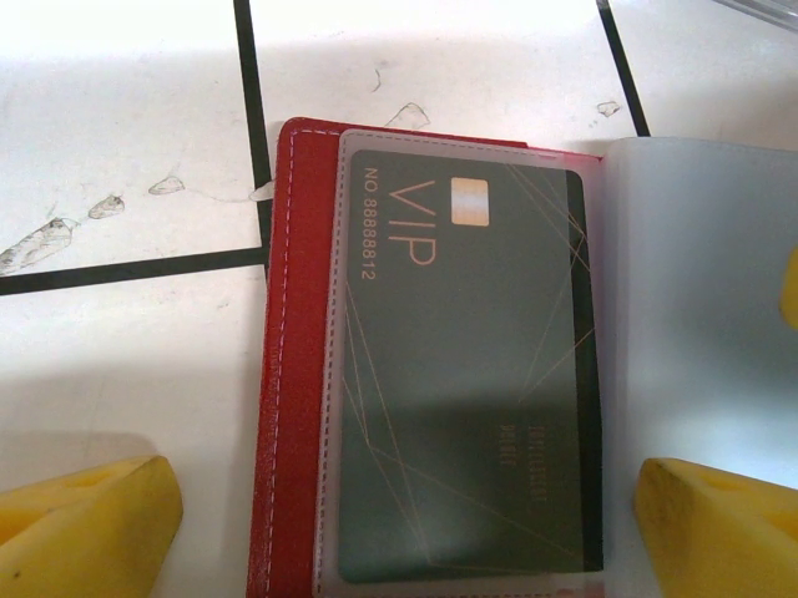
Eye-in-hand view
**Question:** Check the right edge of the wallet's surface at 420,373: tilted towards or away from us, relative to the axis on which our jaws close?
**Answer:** Away

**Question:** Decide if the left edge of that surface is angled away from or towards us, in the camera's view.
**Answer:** Towards

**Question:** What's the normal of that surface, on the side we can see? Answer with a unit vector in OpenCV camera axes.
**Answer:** [0.14, -0.24, -0.96]

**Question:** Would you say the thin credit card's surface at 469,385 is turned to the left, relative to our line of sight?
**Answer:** Nope

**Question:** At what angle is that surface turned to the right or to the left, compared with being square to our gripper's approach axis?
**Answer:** 12 degrees right

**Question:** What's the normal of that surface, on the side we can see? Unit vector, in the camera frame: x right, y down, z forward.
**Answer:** [0.15, -0.24, -0.96]

